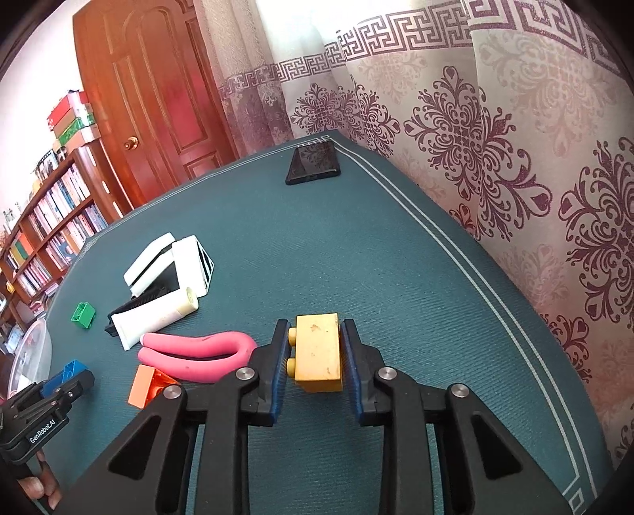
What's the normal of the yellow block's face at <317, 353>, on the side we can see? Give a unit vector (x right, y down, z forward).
[-0.03, -0.71, -0.70]
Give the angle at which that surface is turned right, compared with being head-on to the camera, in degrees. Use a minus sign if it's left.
-2
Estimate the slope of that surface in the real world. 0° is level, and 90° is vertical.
10°.
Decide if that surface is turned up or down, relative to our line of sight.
Up.
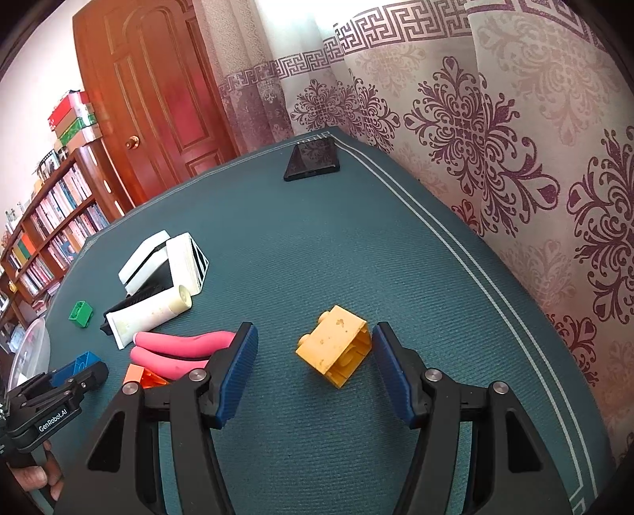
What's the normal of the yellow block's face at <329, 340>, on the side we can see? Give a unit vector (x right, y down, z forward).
[-0.27, -0.65, -0.71]
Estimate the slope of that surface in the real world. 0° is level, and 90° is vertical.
5°.
